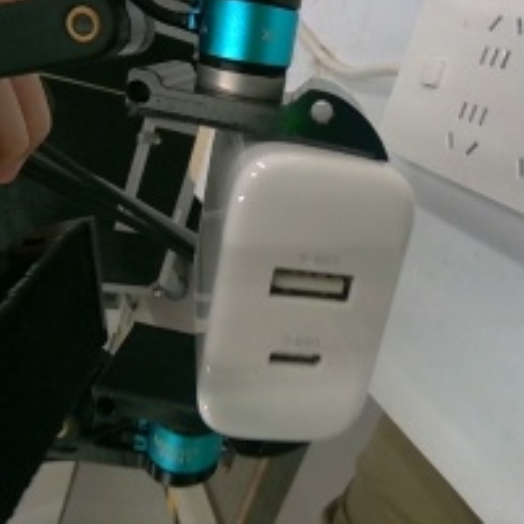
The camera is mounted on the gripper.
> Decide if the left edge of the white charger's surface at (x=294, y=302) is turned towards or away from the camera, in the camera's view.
towards
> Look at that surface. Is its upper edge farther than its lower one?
no
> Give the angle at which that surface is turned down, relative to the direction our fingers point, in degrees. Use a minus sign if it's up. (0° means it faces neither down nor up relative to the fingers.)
1
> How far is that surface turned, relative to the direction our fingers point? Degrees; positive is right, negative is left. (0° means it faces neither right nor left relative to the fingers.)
7
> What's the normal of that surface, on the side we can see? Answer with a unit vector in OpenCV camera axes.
(0.10, 0.40, -0.91)
